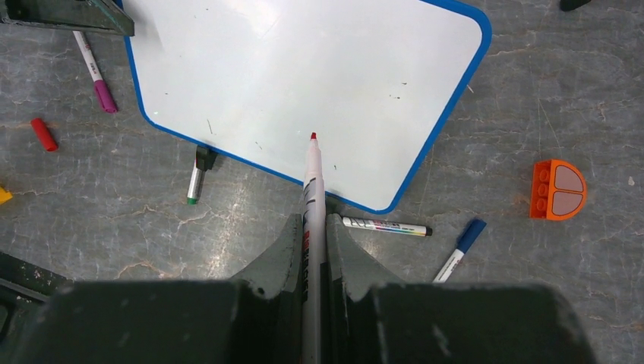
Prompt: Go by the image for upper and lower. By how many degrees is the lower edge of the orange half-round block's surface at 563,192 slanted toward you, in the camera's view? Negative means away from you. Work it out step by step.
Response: Normal (right, down, forward): x=-0.02, y=-0.08, z=-1.00
Result: 4

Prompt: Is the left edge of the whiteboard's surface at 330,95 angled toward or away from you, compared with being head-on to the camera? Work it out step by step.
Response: Normal (right, down, forward): x=-0.25, y=0.64, z=-0.73
Result: away from me

